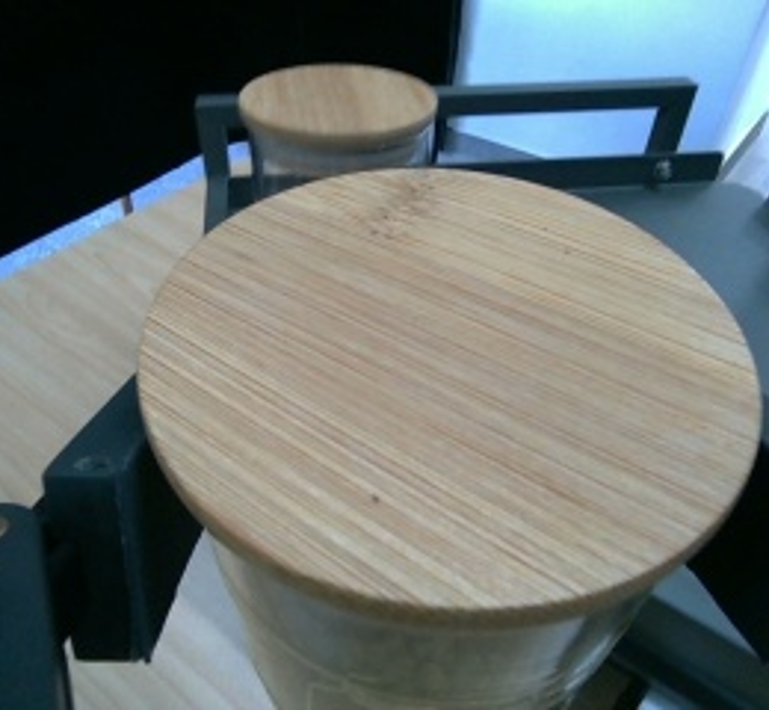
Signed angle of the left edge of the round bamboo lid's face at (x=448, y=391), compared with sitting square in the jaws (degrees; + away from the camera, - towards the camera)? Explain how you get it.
Normal (right, down, forward): [0.02, -0.70, -0.72]
Line between the fingertips: [1.00, 0.01, 0.03]
Result: 0

